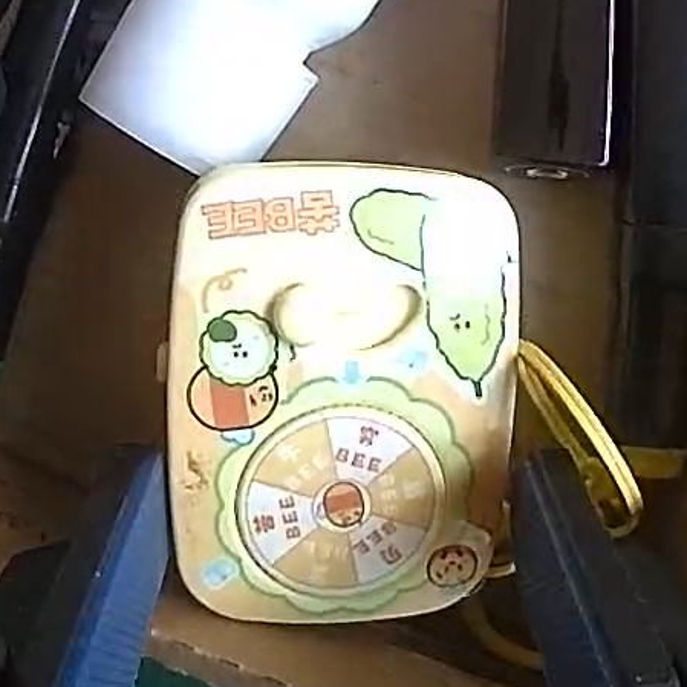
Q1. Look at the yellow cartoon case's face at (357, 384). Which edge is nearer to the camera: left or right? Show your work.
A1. Normal (right, down, forward): [0.13, 0.14, -0.98]
Result: Left

